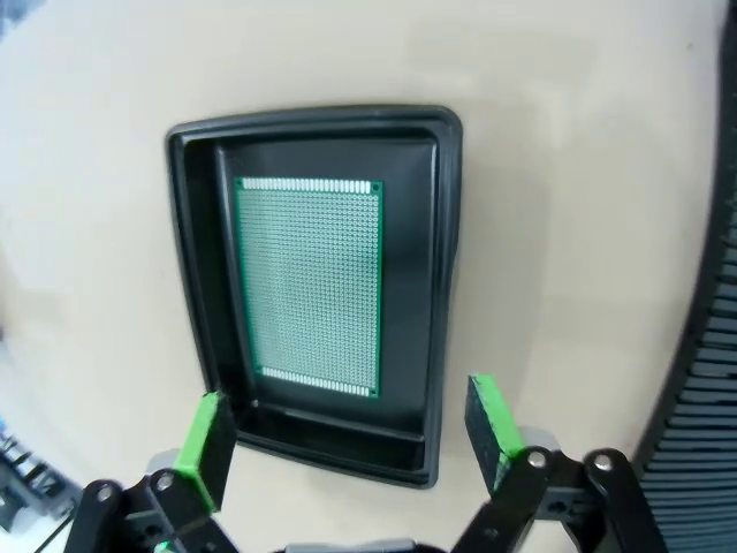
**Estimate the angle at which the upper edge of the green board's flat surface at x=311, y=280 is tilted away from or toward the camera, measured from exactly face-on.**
Toward by 22°.

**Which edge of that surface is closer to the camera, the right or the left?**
Right.

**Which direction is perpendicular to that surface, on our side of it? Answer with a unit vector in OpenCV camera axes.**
(-0.29, 0.33, -0.90)

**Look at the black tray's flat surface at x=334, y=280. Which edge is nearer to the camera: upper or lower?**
Upper.

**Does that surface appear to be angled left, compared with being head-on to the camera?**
Yes.

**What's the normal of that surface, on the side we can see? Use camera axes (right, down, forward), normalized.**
(-0.29, 0.33, -0.90)

